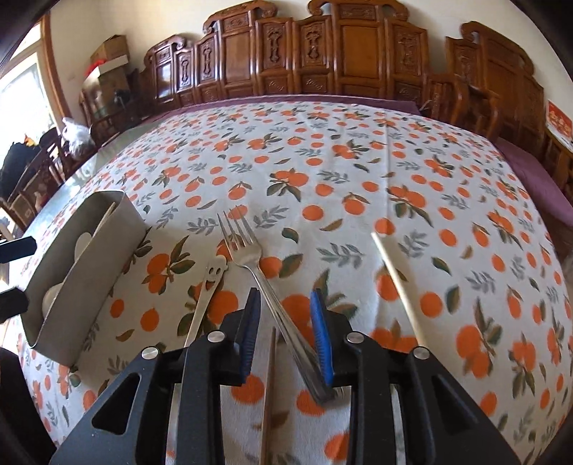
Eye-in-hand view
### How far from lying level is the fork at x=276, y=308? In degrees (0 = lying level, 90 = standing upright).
0°.

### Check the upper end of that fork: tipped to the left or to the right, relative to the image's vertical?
Left.

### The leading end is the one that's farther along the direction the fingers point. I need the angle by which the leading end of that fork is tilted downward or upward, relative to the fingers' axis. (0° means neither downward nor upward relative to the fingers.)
31° up.

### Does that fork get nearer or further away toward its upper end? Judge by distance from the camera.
Further away.

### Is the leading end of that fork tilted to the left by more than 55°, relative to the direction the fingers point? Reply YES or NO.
NO

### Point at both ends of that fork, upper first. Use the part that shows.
x=225, y=209 and x=331, y=402

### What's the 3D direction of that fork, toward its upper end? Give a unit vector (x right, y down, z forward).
[-0.46, -0.62, 0.64]

